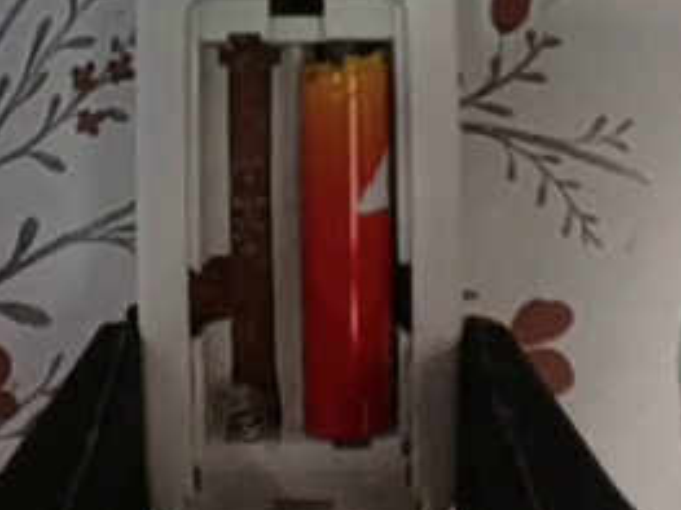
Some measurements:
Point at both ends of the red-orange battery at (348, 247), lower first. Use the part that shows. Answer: (349, 441) and (346, 53)
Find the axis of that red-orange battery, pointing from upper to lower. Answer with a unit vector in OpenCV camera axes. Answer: x=0.01, y=0.98, z=0.19
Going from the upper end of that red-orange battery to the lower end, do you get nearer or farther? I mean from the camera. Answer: farther
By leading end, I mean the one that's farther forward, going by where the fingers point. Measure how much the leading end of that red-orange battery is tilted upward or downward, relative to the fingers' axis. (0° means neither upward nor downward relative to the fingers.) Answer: 53 degrees up
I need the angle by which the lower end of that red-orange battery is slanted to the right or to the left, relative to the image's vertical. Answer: 0 degrees
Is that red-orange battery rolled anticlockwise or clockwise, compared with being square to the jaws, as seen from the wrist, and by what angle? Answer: 1 degree anticlockwise
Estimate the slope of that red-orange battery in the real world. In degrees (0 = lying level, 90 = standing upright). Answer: 5 degrees
